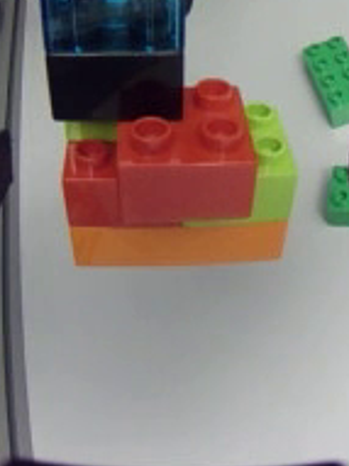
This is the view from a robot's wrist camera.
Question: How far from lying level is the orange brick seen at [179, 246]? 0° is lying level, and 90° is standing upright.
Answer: 13 deg

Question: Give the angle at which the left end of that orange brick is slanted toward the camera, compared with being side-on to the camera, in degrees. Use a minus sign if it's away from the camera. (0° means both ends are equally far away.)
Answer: -5

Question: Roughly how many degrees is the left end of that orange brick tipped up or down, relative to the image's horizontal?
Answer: 1 deg down

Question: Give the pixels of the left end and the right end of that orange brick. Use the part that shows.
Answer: [72, 244] and [287, 242]

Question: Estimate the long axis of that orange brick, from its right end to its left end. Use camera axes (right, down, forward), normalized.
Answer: (-1.00, 0.01, 0.09)

